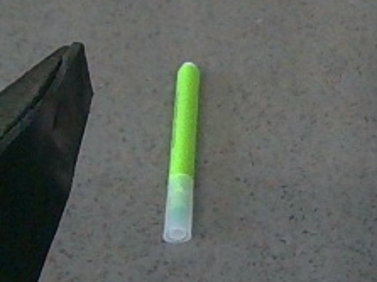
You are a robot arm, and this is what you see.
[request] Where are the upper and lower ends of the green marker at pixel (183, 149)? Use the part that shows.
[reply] (189, 63) and (177, 242)
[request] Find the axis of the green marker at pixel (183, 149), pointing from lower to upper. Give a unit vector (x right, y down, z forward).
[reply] x=0.03, y=-0.75, z=0.66
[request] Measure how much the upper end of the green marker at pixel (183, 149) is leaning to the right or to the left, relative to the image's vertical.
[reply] 4° right
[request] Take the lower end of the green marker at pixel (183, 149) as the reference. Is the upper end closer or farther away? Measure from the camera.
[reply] farther away
